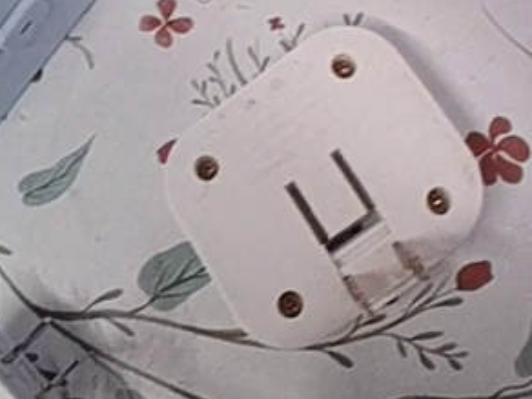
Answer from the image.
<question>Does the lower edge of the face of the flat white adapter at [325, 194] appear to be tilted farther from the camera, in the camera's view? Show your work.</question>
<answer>Normal (right, down, forward): x=-0.10, y=-0.13, z=-0.99
Result: nope</answer>
